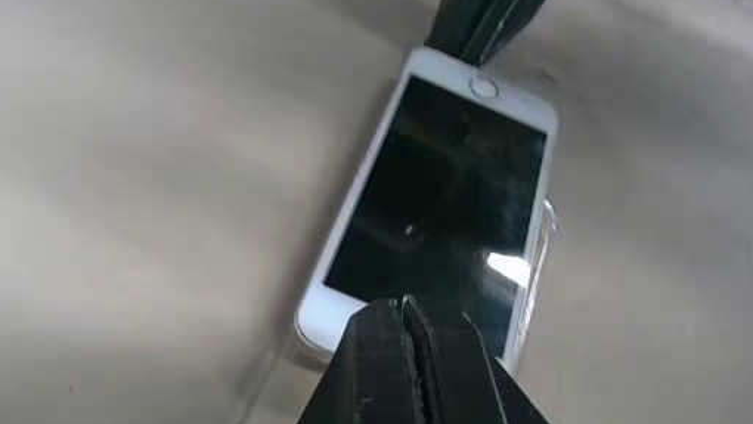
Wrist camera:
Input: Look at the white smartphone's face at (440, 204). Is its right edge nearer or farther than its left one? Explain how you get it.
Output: Normal (right, down, forward): x=0.22, y=-0.58, z=-0.78
Result: Farther.
